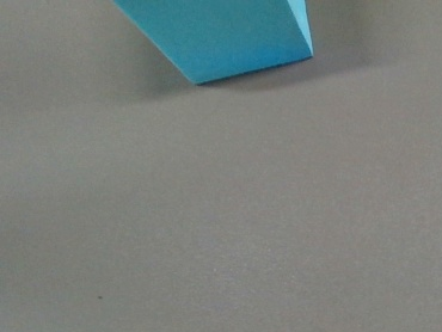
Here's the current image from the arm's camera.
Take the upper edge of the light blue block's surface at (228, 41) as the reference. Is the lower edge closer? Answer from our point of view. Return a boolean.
false
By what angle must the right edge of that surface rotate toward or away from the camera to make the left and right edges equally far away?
turn it toward the camera by 7 deg
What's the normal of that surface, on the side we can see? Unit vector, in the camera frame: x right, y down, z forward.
(0.09, 0.91, -0.39)
